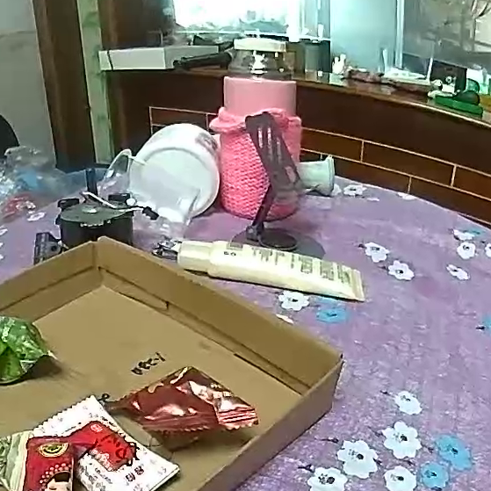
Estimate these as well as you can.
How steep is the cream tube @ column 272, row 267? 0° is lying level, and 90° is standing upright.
3°
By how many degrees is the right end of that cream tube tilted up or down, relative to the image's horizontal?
down by 11°
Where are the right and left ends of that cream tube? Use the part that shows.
column 365, row 287 and column 178, row 253
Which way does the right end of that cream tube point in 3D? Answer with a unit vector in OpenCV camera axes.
[0.99, 0.15, -0.04]
